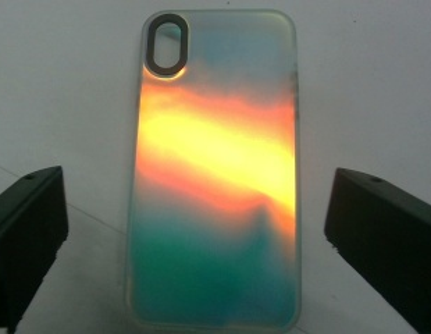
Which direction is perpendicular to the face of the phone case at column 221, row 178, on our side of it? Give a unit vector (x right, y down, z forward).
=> [0.10, -0.19, -0.98]
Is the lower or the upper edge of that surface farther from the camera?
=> The upper edge
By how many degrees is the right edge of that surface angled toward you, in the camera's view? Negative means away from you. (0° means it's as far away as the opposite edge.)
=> -7
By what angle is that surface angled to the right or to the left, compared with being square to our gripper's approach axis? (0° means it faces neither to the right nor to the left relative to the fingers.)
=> To the left by 4 degrees
